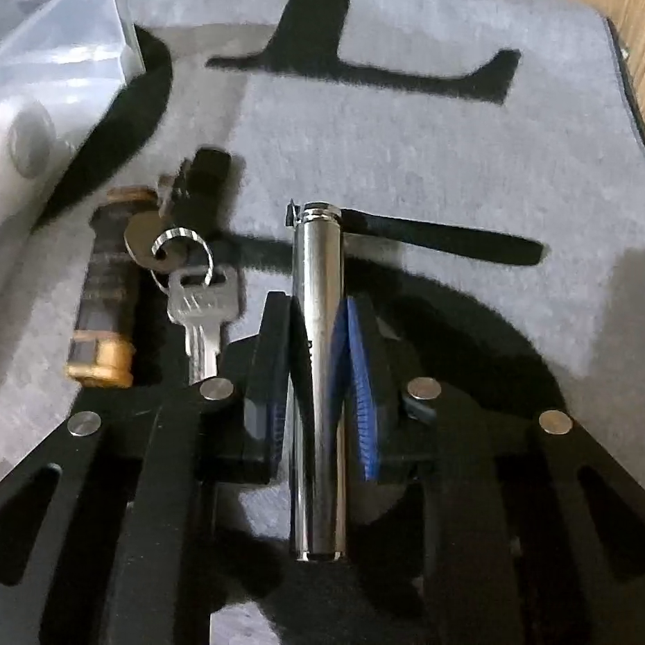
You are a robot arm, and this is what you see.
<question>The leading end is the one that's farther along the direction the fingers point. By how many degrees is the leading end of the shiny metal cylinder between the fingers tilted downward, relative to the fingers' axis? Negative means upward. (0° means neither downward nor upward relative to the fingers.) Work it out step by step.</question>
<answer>Ends: upper (319, 203); lower (317, 560)
Axis, lower to upper (right, down, forward): (0.00, -0.96, 0.29)
Fingers: (-0.02, -0.51, 0.86)
Result: -42</answer>
